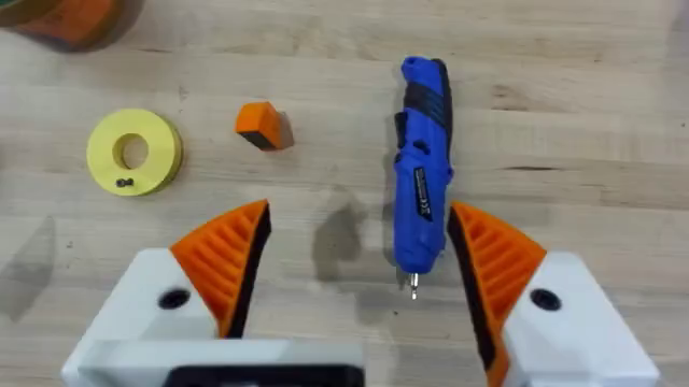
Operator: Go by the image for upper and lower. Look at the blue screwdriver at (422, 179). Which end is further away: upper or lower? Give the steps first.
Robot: Ends: upper (429, 57); lower (415, 299)
Axis, lower to upper (right, down, forward): x=0.08, y=-0.99, z=0.11
Result: The upper end
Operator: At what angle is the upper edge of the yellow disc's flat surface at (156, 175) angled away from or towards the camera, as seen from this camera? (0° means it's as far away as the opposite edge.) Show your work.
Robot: Normal (right, down, forward): x=-0.05, y=-0.07, z=-1.00
Result: Away from the camera by 8°
